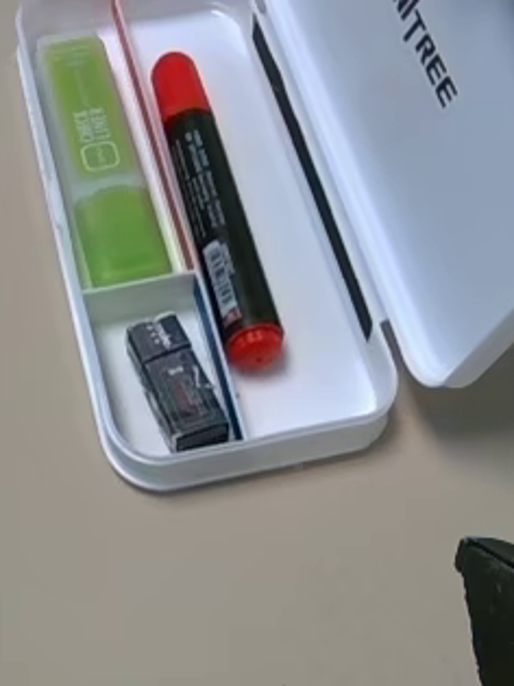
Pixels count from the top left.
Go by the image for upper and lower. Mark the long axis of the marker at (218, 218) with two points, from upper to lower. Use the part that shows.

(169, 53) and (263, 368)

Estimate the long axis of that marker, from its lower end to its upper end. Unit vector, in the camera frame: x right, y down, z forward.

x=-0.25, y=-0.82, z=0.52

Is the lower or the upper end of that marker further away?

upper

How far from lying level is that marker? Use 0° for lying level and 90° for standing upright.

1 degree

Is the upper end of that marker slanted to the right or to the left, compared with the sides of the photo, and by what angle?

17 degrees left

